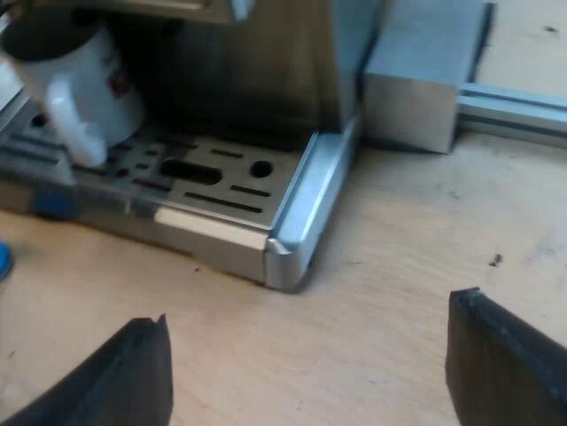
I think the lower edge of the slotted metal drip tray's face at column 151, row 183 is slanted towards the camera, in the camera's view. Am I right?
Yes
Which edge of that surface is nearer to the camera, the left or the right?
Right
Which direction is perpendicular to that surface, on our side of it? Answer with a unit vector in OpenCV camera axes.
[-0.13, -0.60, -0.79]
